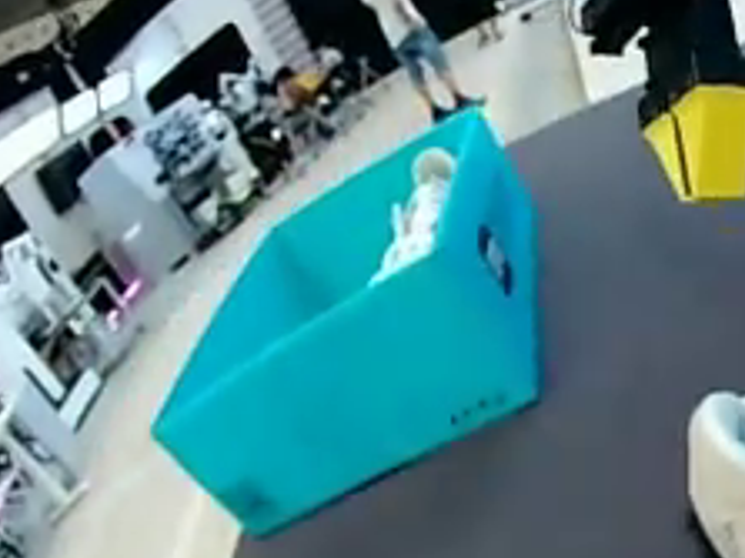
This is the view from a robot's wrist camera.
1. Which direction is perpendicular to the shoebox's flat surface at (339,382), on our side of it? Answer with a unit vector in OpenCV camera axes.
[-0.15, 0.49, -0.86]
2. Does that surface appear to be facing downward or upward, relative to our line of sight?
Down.
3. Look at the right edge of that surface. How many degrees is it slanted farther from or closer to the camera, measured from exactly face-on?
12° closer.
